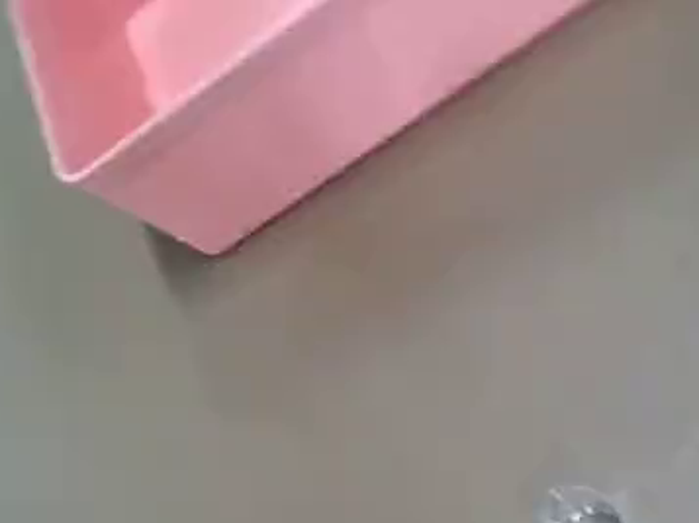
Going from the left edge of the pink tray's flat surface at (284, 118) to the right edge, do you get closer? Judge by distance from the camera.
no
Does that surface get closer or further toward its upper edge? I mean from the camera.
closer
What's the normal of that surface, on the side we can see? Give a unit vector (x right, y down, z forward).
[0.36, 0.77, -0.53]
